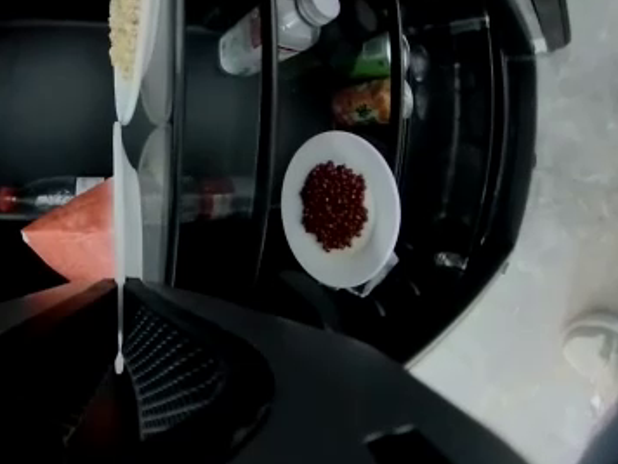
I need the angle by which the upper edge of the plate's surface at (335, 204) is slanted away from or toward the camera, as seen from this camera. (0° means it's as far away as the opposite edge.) 7° toward the camera.
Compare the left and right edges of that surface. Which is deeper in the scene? The left edge.
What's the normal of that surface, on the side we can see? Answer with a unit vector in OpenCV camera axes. x=-0.68, y=0.14, z=-0.72
